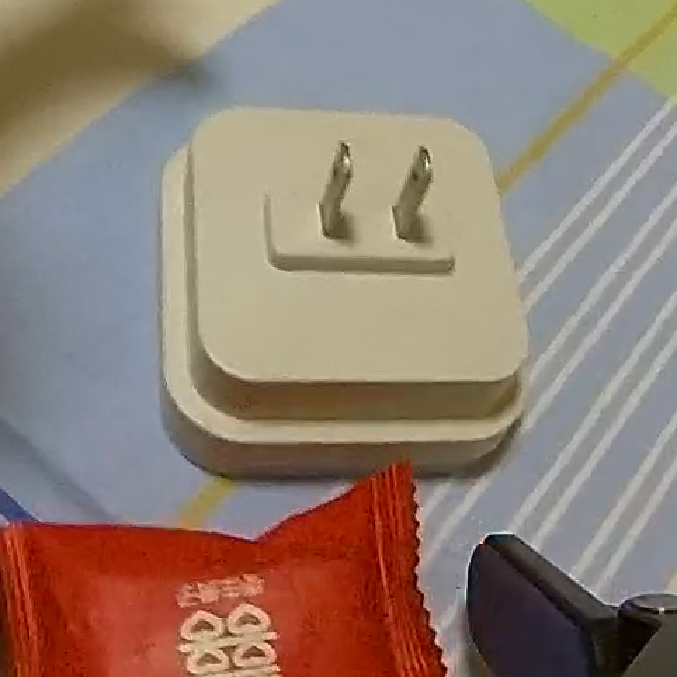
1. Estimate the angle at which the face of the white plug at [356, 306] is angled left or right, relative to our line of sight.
right by 12°
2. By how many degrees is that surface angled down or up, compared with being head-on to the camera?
up by 25°
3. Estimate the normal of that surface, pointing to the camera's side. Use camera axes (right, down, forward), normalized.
(0.18, -0.39, -0.91)
